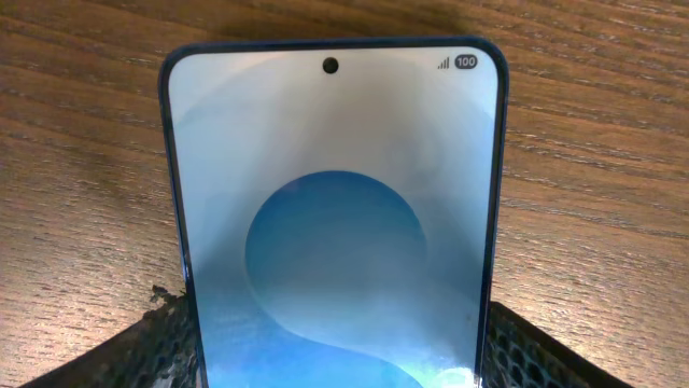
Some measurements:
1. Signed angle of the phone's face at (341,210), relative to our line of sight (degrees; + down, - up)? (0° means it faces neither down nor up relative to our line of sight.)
19
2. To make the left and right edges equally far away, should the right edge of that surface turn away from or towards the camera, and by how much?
turn it away from the camera by 1 degree
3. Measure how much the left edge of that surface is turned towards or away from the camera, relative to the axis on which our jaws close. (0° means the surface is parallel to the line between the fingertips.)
0 degrees
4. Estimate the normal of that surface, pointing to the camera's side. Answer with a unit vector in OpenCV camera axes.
[0.00, 0.28, -0.96]
